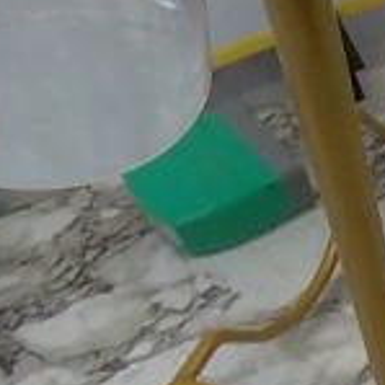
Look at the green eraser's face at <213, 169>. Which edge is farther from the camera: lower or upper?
Upper
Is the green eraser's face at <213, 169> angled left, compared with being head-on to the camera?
Yes
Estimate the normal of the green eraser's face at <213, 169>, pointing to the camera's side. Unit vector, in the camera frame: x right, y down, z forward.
x=-0.28, y=-0.59, z=-0.76
